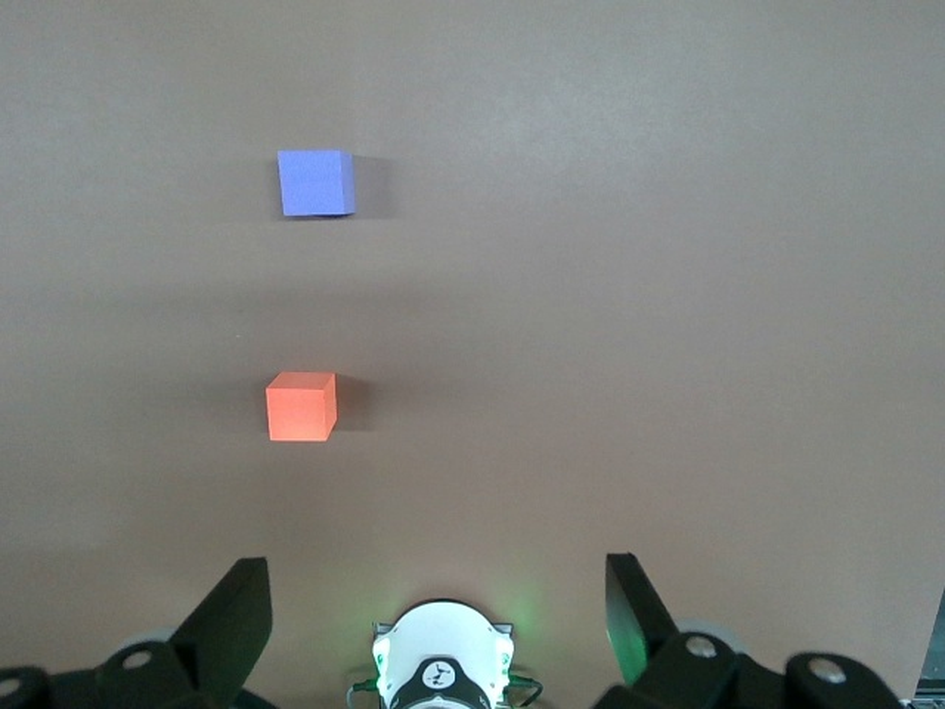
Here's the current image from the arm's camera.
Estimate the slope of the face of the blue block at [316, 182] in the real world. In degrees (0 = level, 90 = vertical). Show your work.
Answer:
Normal (right, down, forward): (0.03, 0.26, -0.97)
Up: (0.01, 0.28, -0.96)
Result: 2 degrees
